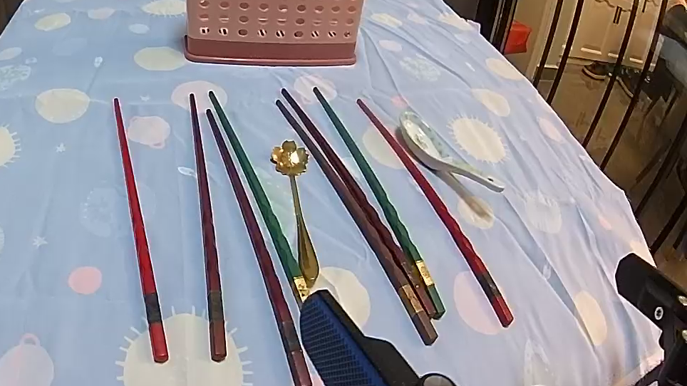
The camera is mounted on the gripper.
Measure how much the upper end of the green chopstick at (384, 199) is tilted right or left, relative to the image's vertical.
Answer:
29° left
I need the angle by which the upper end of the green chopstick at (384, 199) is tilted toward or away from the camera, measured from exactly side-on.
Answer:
38° away
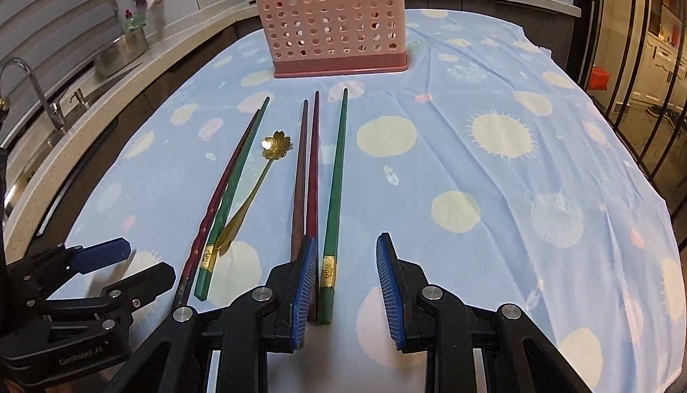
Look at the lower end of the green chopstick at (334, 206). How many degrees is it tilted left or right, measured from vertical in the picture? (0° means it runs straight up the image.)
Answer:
5° left
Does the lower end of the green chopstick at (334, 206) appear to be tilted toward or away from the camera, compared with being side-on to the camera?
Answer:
toward
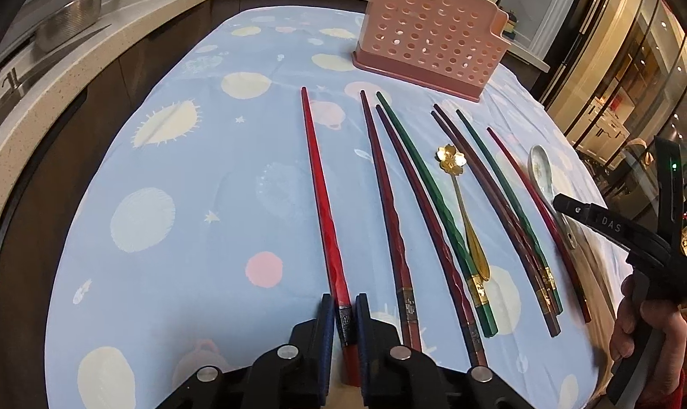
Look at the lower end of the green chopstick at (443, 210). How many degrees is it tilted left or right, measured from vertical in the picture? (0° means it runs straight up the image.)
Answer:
25° right
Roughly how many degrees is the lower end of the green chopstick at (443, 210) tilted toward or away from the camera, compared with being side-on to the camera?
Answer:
33° toward
